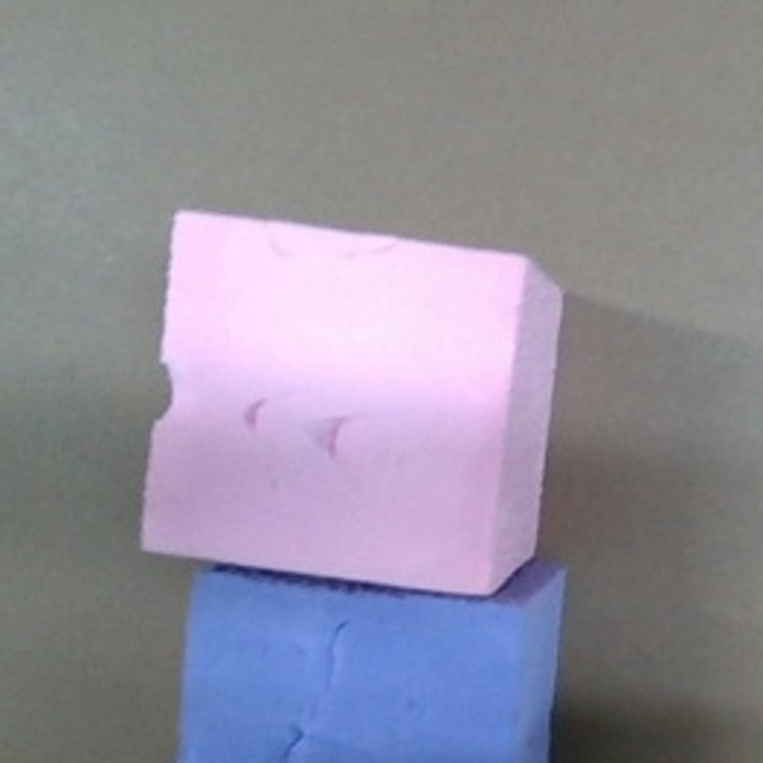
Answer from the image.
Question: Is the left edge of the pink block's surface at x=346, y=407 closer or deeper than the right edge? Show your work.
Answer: Normal (right, down, forward): x=-0.27, y=-0.02, z=-0.96
Result: deeper

